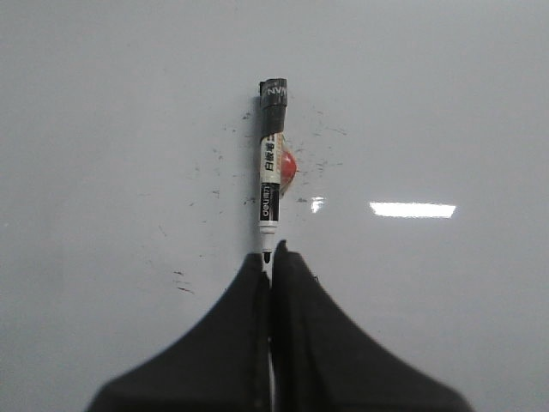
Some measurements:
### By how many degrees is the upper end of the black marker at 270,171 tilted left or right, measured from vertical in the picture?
right by 2°

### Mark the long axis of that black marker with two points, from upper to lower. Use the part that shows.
274,78 and 266,262

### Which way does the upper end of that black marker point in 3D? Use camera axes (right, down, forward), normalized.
[0.04, -1.00, 0.02]

